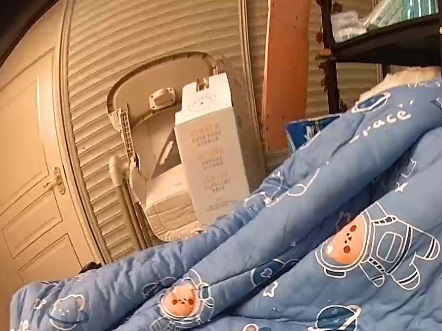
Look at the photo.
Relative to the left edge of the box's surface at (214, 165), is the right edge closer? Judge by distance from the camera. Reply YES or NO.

YES

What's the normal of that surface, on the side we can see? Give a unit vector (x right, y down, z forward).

x=-0.16, y=0.14, z=-0.98

